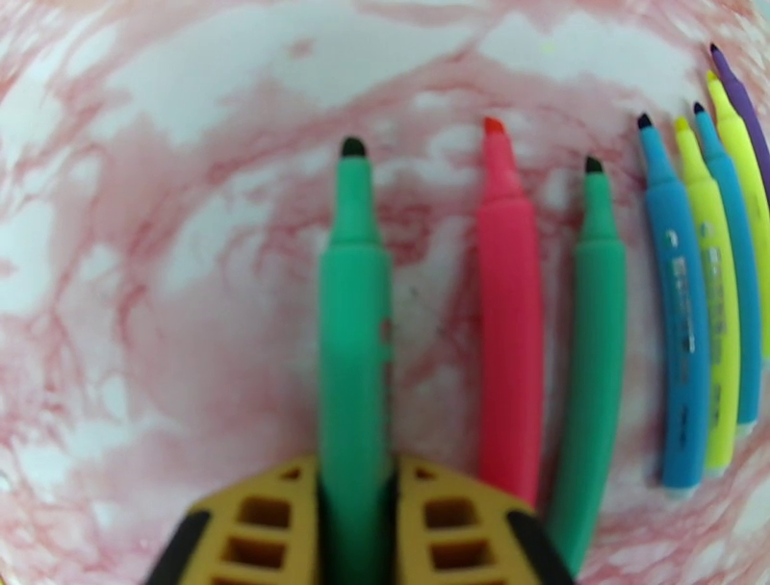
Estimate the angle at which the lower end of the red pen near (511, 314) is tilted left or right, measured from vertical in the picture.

2 deg right

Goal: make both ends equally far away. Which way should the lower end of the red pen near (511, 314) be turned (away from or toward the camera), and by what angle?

turn it 3 deg away from the camera

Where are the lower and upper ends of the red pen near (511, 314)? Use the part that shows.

(504, 508) and (492, 117)

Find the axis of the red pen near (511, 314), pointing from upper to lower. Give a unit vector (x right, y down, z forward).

x=0.01, y=0.99, z=-0.11

